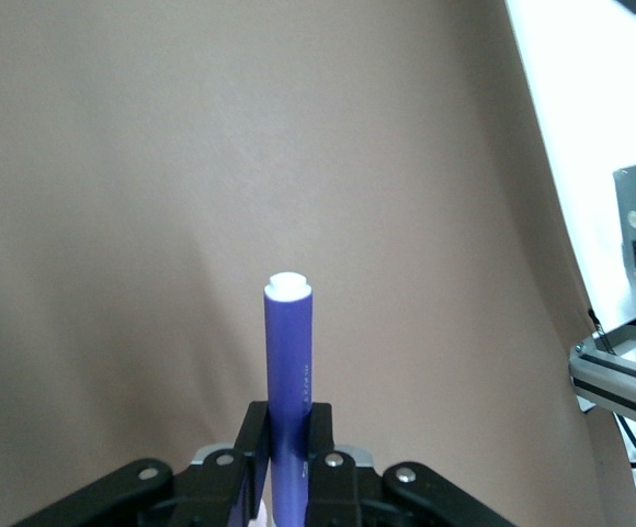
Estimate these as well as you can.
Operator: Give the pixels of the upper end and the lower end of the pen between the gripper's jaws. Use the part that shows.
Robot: (288, 272) and (290, 526)
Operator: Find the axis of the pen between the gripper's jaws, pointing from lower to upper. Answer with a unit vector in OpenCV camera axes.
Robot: x=0.01, y=-0.97, z=-0.25
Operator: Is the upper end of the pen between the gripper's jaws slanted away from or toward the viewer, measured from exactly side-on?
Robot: toward
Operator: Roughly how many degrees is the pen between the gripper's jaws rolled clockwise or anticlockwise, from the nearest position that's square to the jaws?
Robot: 2 deg clockwise
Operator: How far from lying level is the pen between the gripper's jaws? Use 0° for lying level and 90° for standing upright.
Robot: 10 deg
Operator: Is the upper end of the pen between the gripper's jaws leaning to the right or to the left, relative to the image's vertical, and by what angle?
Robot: 0 deg
